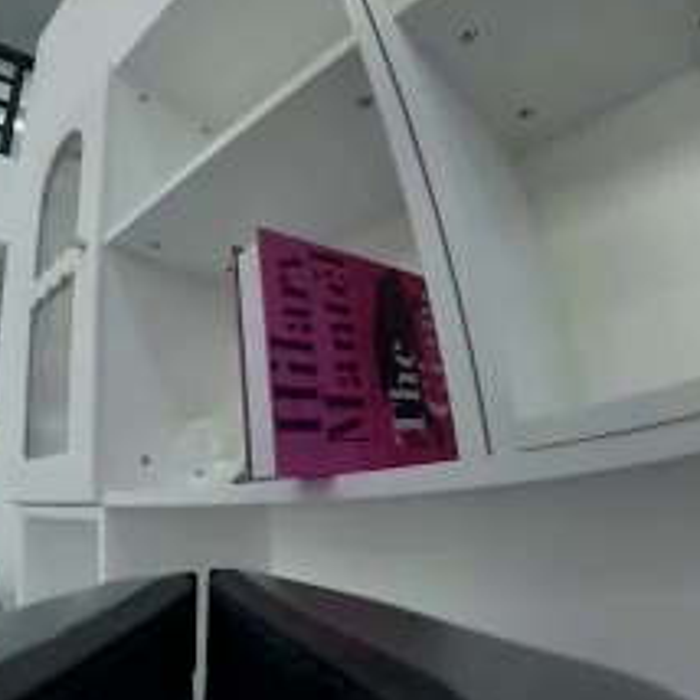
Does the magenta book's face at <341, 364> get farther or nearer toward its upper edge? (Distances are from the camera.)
farther
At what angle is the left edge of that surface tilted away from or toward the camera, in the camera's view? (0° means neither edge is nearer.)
toward by 46 degrees
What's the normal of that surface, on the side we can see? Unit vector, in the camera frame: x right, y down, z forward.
[0.70, -0.28, -0.66]
